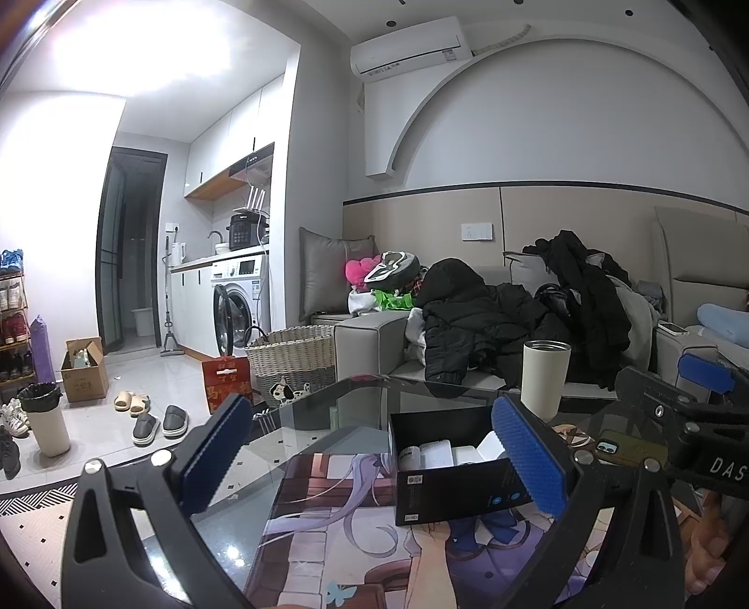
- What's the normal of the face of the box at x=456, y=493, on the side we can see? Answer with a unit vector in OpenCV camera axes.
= [0.03, 0.08, -1.00]
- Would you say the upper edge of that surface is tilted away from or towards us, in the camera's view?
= towards
